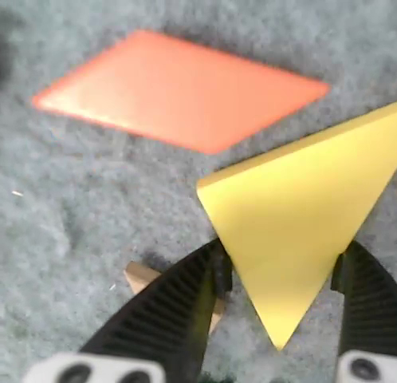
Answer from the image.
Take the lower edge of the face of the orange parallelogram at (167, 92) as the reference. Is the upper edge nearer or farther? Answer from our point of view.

Nearer

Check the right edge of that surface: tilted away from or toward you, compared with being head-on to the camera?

Toward me

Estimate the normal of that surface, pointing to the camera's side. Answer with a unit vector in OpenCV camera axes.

(-0.10, 0.41, -0.91)

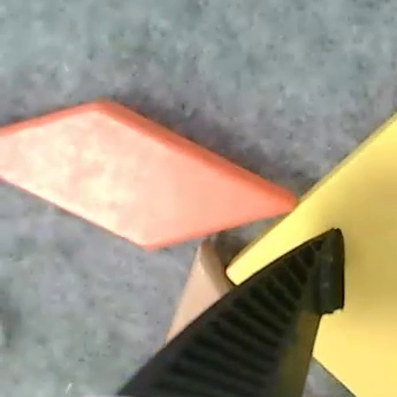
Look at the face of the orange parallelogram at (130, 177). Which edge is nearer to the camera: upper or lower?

The upper edge

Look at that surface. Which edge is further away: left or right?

The left edge

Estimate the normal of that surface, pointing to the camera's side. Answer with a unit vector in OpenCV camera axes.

(-0.23, 0.32, -0.92)

